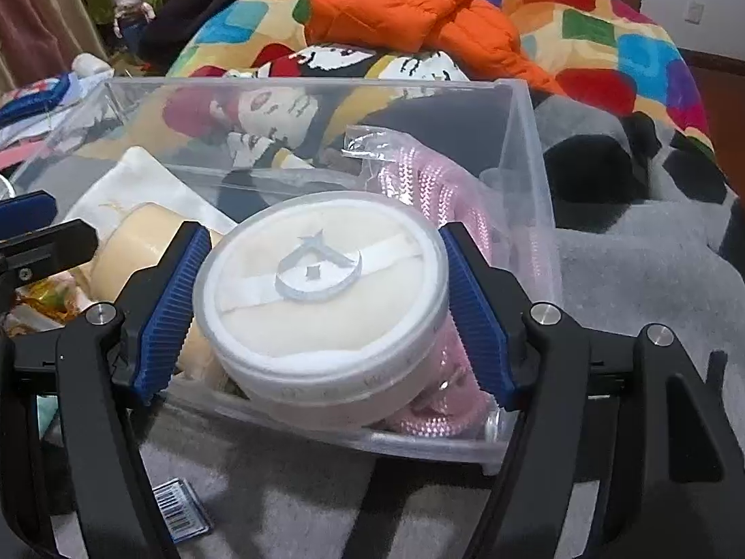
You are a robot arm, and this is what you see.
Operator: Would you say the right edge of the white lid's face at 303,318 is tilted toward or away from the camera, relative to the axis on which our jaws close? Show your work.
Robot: Normal (right, down, forward): [-0.05, -0.58, -0.81]
Line between the fingertips: [0.99, -0.02, 0.13]
Result: toward the camera
